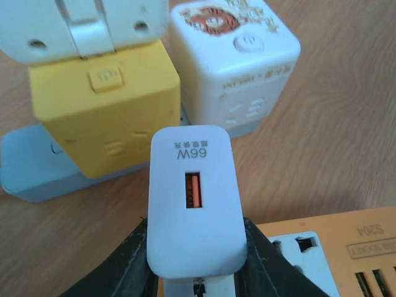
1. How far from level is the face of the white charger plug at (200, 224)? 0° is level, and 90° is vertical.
3 deg
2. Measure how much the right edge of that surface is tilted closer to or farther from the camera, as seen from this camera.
3 deg farther
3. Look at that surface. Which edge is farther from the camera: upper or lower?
Upper
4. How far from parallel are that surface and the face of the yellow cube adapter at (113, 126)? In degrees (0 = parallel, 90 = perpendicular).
88 deg
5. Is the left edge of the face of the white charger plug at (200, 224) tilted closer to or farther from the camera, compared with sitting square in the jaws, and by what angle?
2 deg closer
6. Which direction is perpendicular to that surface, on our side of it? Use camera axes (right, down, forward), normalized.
[0.03, -0.50, -0.86]
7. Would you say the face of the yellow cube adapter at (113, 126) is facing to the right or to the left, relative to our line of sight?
Right
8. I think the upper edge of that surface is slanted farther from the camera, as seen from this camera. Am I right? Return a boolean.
False
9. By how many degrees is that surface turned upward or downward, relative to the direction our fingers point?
37 deg down
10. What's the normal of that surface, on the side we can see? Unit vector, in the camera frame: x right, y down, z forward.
[0.38, 0.82, -0.42]
